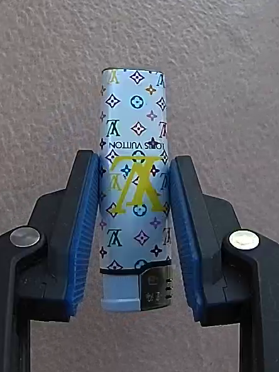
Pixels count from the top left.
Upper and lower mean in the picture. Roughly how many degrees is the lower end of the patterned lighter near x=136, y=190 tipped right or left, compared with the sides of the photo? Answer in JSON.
{"direction": "right", "degrees": 1}
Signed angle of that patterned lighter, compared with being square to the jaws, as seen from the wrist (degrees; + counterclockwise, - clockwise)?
1
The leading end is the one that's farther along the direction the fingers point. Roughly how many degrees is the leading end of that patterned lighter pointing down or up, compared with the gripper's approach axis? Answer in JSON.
{"direction": "up", "degrees": 50}
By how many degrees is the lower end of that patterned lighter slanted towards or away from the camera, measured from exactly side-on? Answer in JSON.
{"direction": "towards", "degrees": 6}
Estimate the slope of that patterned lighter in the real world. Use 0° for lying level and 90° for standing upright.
2 degrees
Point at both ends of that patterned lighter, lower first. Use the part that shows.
x=138, y=311 and x=133, y=68
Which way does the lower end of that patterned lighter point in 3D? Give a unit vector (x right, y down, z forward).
[0.02, 0.99, -0.11]
